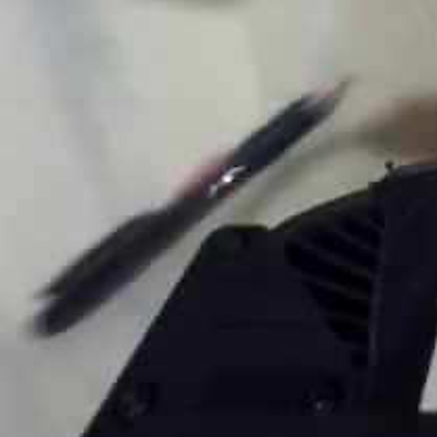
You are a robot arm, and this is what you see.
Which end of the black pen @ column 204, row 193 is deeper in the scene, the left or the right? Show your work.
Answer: Ends: left column 30, row 328; right column 348, row 82
Axis, right to left (right, down, forward): (-0.71, 0.62, 0.34)
Result: the left end
